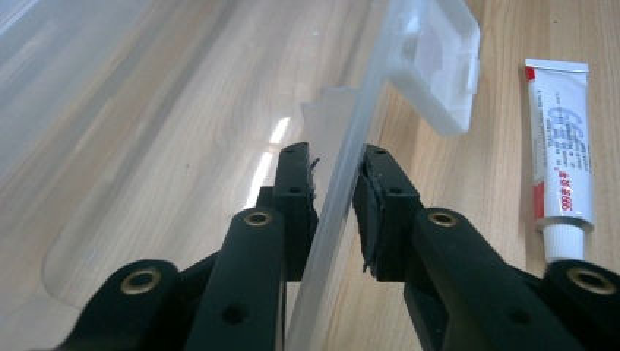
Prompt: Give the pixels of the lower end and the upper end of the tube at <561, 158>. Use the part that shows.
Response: <566, 264> and <556, 52>

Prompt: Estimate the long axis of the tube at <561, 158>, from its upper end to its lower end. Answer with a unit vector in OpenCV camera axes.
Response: [-0.34, 0.82, -0.46]

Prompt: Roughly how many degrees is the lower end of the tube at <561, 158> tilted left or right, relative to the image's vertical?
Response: right by 2 degrees

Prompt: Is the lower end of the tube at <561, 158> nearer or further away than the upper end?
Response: nearer

